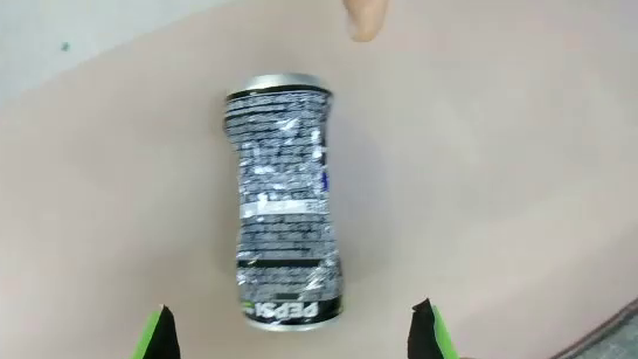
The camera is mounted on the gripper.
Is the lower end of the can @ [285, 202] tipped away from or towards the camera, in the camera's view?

away from the camera

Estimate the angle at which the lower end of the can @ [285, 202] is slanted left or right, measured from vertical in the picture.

3° right

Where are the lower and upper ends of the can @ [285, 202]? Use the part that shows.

[291, 330] and [278, 74]

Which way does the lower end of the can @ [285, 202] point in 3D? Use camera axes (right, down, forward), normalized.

[0.04, 1.00, 0.09]

